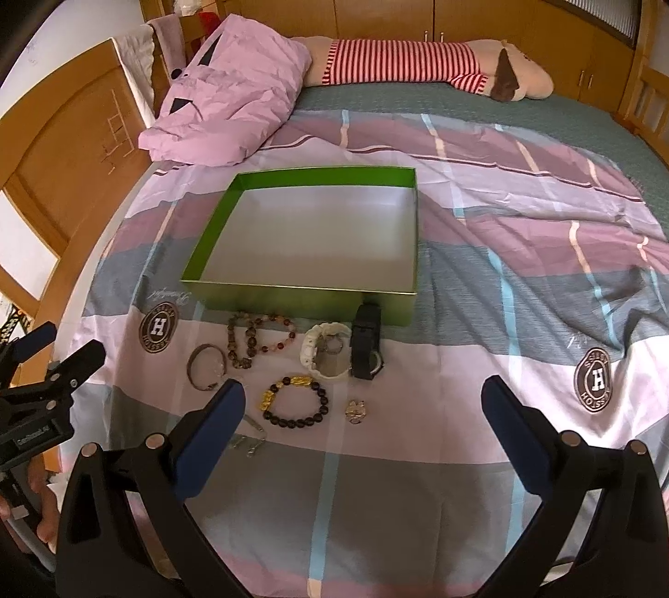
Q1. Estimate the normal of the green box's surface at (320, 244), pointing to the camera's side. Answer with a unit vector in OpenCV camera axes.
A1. x=-0.15, y=-0.48, z=-0.86

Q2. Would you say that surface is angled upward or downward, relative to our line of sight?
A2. Up

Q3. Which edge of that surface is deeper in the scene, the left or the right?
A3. Left

